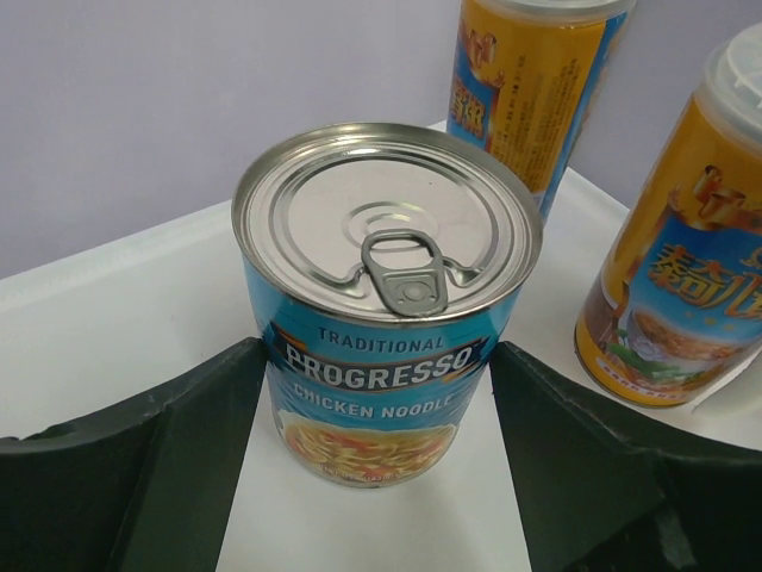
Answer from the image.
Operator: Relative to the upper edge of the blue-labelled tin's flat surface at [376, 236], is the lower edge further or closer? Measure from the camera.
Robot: closer
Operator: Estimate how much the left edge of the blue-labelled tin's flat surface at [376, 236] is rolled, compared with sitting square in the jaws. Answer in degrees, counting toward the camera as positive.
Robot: 5
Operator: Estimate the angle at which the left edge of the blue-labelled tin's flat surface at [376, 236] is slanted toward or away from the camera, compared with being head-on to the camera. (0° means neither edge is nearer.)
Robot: 7° toward
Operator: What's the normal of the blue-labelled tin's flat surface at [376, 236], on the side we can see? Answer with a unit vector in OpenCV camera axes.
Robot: [0.08, -0.66, -0.75]
